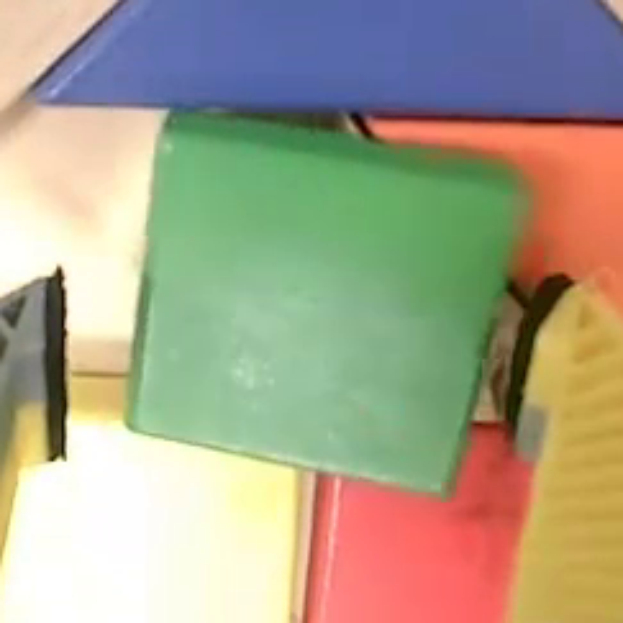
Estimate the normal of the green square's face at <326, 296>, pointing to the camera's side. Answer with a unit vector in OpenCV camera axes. x=0.02, y=0.41, z=-0.91
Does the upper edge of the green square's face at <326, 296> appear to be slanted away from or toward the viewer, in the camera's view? toward
